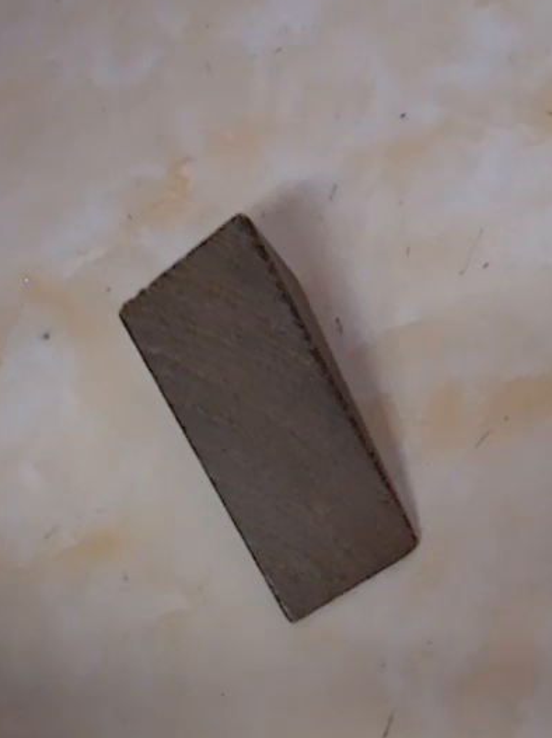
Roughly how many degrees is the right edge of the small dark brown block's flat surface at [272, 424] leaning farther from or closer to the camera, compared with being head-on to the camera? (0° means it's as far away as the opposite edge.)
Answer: closer to the camera by 14 degrees
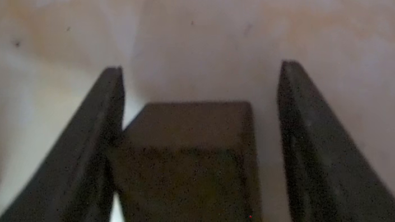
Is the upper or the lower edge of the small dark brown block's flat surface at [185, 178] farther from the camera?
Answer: the lower edge
